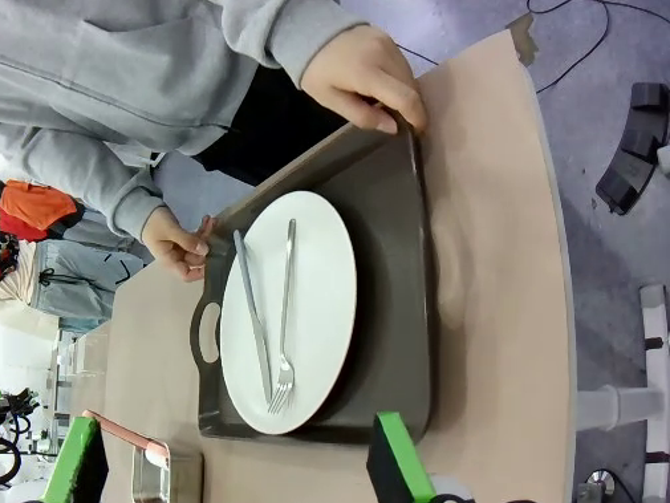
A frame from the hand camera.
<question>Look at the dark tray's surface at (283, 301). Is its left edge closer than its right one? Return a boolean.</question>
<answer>False</answer>
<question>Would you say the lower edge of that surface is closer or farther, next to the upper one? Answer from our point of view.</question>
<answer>Closer.</answer>
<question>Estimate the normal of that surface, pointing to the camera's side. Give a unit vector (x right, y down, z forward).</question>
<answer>[-0.70, -0.24, -0.67]</answer>
